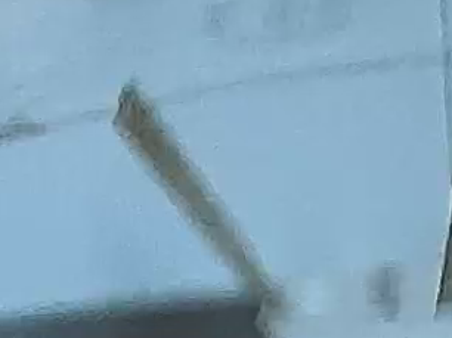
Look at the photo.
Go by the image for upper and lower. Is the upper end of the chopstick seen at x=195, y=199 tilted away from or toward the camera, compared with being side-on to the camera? toward the camera
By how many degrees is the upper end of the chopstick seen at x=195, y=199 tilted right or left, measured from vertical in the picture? left by 37°
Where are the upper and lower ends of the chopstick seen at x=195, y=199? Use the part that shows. x=117, y=93 and x=276, y=305
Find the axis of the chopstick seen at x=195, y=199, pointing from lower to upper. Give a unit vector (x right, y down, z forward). (-0.57, -0.79, -0.25)
